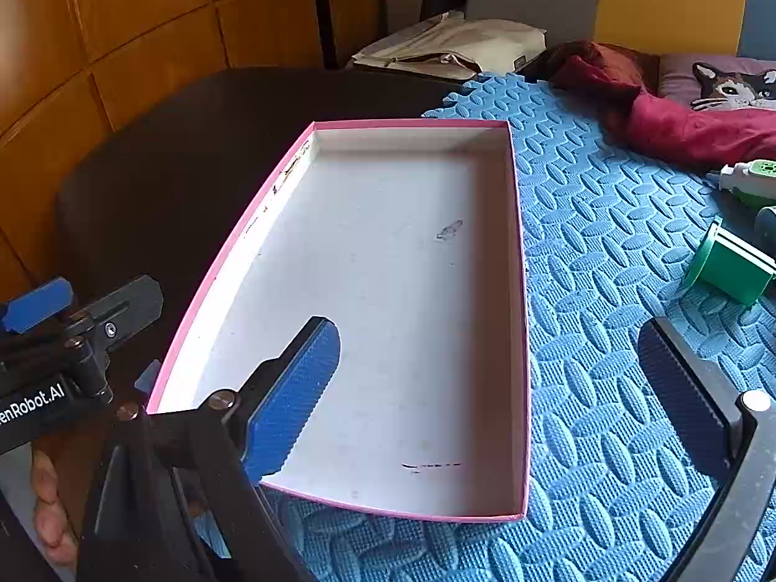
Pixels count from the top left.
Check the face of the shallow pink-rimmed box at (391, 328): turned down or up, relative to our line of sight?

up

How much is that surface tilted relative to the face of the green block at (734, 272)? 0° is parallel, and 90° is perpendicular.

82°

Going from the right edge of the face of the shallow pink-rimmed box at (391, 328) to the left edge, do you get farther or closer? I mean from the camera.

farther

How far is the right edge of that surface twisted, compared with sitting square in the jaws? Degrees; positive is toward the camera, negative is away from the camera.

-1

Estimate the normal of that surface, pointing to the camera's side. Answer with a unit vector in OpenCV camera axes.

(-0.17, -0.61, -0.78)

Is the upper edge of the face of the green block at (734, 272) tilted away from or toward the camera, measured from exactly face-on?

toward the camera

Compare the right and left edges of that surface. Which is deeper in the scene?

the left edge

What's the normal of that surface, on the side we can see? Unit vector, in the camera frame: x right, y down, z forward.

(-0.81, 0.46, -0.37)

